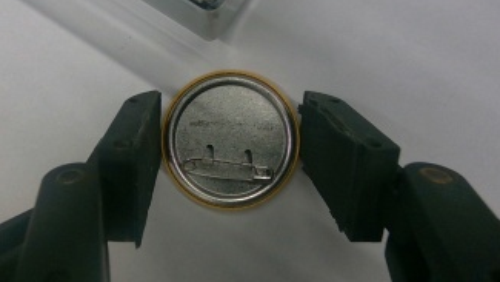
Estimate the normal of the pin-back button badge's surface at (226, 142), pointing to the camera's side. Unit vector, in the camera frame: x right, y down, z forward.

x=0.11, y=0.03, z=-0.99

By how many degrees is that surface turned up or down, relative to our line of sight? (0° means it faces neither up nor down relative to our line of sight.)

2 deg down

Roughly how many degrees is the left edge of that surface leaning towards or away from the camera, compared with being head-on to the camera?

2 deg towards the camera

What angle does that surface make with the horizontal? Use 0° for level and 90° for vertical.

2 deg

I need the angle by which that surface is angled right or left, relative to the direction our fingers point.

3 deg left

